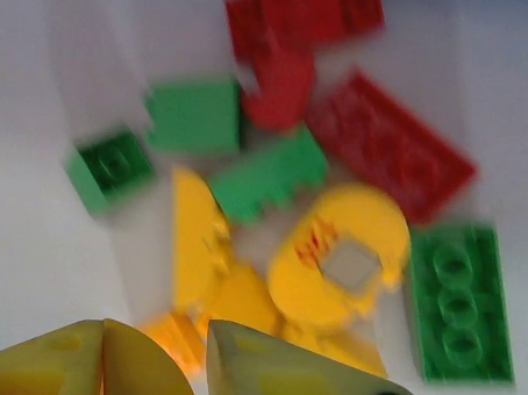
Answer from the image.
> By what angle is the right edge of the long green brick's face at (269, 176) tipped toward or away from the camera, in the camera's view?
Toward by 3 deg
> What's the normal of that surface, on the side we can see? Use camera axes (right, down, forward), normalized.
[-0.07, 0.09, -0.99]
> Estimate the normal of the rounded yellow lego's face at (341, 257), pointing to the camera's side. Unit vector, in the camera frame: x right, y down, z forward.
[-0.07, 0.08, -0.99]
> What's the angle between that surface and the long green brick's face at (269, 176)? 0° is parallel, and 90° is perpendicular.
1 deg
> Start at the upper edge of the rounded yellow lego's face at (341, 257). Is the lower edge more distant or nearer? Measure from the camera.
More distant
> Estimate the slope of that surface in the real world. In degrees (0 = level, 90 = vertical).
0 deg
